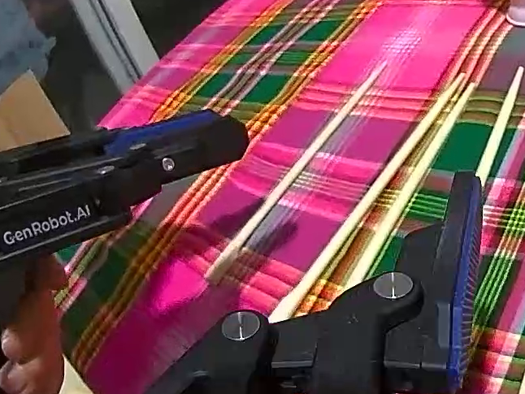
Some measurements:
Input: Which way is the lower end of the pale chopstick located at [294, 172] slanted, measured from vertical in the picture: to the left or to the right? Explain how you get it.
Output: Ends: lower [208, 282]; upper [385, 63]
Result: left
